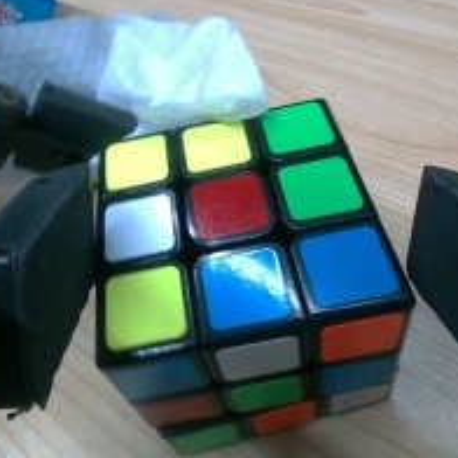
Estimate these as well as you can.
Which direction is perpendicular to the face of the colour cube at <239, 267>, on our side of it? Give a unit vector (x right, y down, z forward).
x=-0.11, y=-0.51, z=-0.85
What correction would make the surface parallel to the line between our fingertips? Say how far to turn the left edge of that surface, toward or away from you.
Turn it 9° toward me
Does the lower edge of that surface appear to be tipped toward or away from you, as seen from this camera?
Toward me
